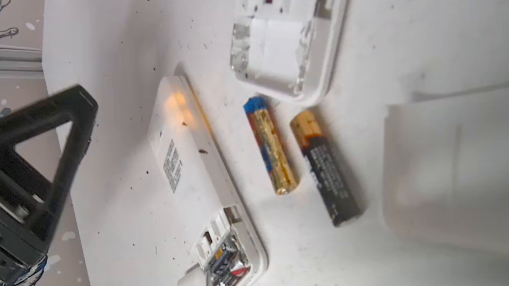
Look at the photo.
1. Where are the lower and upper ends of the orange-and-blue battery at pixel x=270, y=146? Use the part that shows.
x=288, y=192 and x=252, y=97
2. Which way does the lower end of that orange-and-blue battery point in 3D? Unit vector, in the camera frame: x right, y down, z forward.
[0.35, 0.85, -0.39]
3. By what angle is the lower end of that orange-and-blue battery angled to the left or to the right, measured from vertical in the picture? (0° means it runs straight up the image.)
to the right by 21 degrees
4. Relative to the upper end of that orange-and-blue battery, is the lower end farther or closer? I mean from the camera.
closer
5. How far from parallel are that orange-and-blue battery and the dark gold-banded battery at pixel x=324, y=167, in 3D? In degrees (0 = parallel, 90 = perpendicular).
3 degrees
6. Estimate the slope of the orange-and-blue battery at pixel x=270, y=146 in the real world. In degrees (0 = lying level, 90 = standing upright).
0 degrees
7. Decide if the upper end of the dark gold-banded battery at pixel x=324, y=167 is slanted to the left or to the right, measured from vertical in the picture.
to the left
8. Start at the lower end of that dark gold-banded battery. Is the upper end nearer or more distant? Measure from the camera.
more distant
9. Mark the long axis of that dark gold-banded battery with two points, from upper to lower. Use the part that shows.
x=300, y=113 and x=348, y=221
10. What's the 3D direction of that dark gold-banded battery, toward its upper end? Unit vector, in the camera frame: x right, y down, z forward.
[-0.37, -0.82, 0.44]
